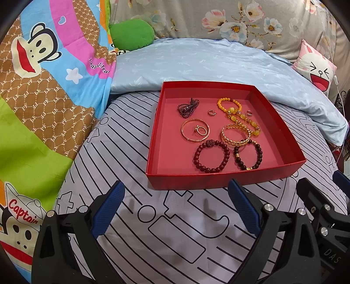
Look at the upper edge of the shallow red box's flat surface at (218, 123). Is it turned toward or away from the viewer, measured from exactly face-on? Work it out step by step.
Normal (right, down, forward): x=-0.06, y=-0.64, z=-0.76
Result: Away.
